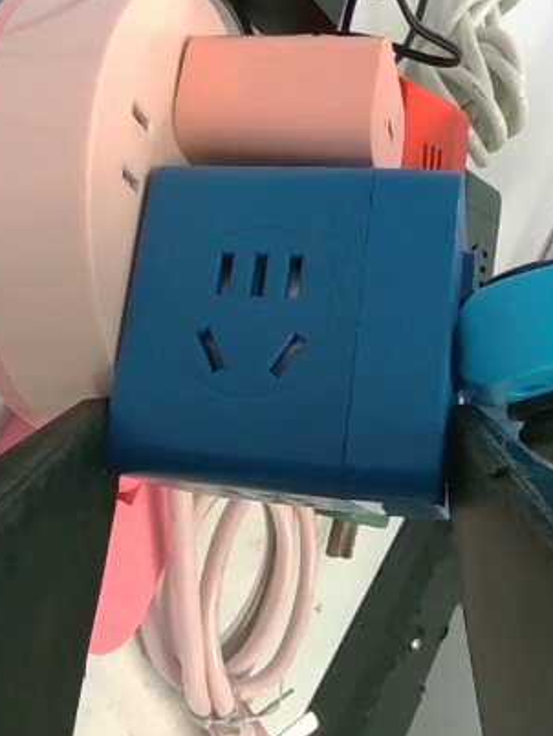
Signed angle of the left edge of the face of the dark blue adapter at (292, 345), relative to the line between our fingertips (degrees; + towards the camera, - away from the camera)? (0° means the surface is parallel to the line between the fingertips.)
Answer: -8
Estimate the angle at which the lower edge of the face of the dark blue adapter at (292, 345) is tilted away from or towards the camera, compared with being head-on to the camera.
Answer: 10 degrees towards the camera
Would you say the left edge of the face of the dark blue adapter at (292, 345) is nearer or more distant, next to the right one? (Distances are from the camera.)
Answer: more distant
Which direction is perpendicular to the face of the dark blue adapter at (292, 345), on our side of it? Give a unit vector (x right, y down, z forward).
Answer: (-0.18, -0.14, -0.97)
